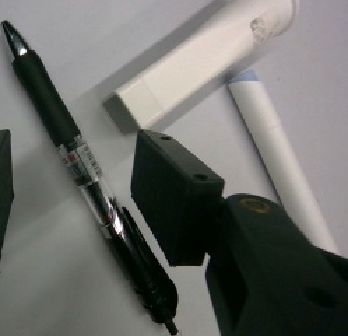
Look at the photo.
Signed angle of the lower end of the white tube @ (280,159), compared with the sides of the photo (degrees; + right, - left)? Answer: 26
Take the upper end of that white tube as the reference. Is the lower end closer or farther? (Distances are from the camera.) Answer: farther
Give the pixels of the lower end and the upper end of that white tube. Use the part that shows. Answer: (327,254) and (239,75)
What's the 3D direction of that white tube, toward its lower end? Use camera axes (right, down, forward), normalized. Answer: x=0.42, y=0.89, z=0.21
